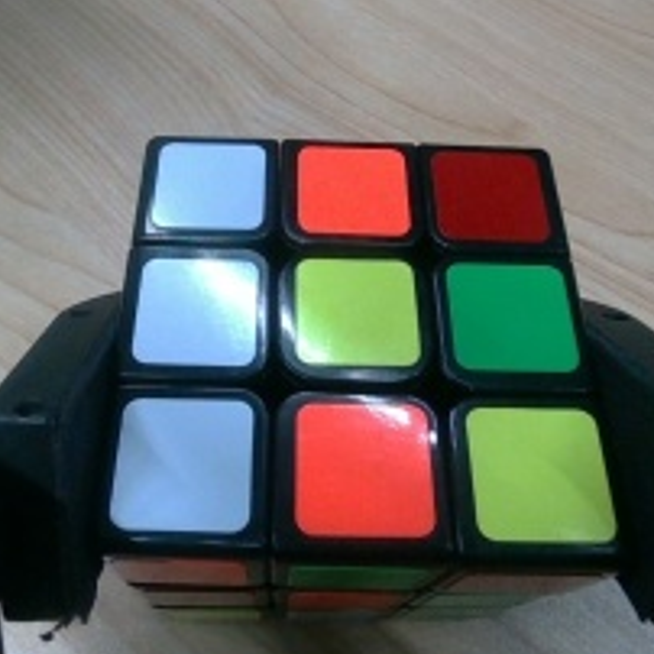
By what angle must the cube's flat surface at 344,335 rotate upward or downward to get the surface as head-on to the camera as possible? Turn it down by 28 degrees.
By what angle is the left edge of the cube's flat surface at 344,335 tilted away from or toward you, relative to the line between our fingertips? 0 degrees.
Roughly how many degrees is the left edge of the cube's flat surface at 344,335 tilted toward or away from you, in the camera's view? Toward by 6 degrees.
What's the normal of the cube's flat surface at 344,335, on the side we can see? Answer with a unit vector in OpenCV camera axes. [0.07, -0.47, -0.88]
